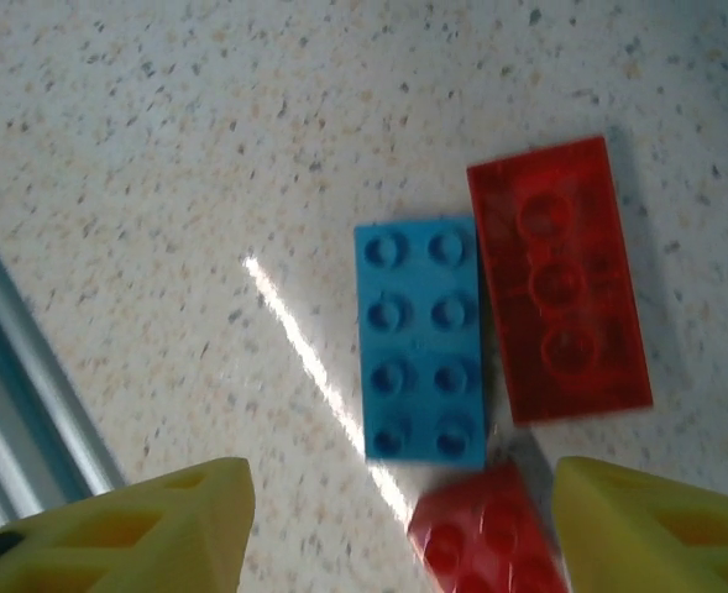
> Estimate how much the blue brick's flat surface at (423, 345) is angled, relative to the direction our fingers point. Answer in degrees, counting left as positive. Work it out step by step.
Normal (right, down, forward): [-0.28, 0.04, -0.96]
Fingers: [0.06, -0.43, 0.90]
Result: 13
